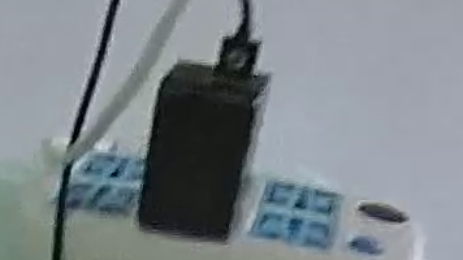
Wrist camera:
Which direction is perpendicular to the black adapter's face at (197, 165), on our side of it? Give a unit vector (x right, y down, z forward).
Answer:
[-0.06, 0.36, -0.93]
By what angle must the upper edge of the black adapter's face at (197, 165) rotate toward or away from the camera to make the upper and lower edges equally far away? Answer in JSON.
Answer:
{"turn": "away", "degrees": 23}
